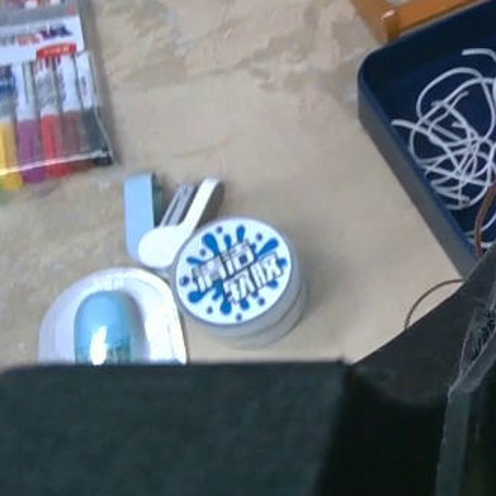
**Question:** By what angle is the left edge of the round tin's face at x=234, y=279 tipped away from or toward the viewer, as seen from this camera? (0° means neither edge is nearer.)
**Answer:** Away by 11°.

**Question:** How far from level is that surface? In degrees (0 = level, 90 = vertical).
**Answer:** 0°.

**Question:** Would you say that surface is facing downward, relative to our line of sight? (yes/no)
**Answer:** No.

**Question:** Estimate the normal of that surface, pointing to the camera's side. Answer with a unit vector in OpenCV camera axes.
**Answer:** [-0.17, -0.27, -0.95]

